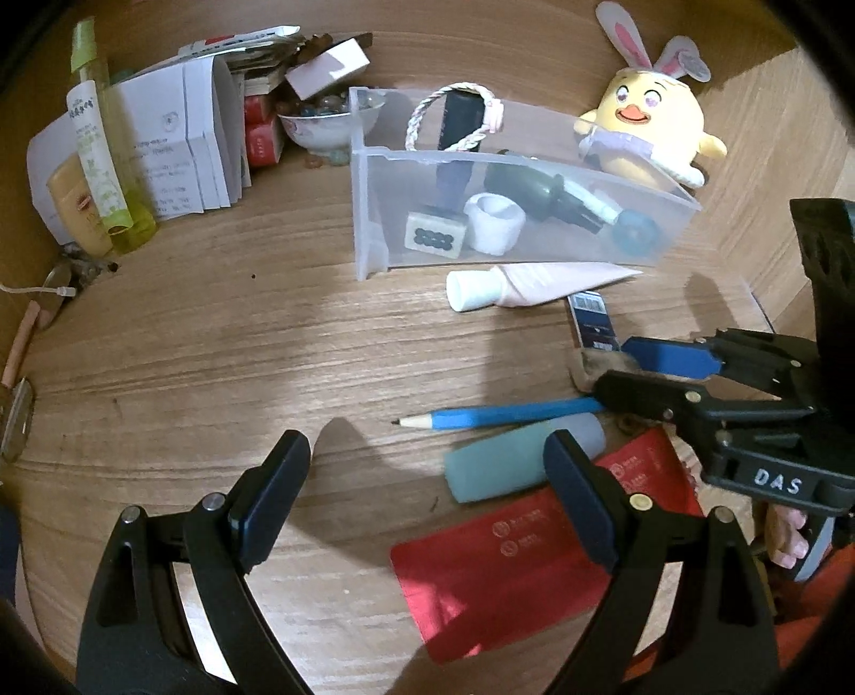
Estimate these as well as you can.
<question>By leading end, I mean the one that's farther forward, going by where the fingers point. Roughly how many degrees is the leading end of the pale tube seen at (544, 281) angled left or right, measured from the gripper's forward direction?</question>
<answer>69 degrees right</answer>
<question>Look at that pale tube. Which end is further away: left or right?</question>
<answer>Right</answer>
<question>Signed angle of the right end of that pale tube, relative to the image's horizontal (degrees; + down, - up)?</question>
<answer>-8</answer>
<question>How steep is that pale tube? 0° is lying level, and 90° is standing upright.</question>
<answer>3 degrees</answer>
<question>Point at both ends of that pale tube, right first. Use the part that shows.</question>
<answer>(640, 269) and (447, 296)</answer>
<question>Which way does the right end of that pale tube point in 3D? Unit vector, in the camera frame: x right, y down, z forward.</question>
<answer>(0.92, -0.21, 0.32)</answer>
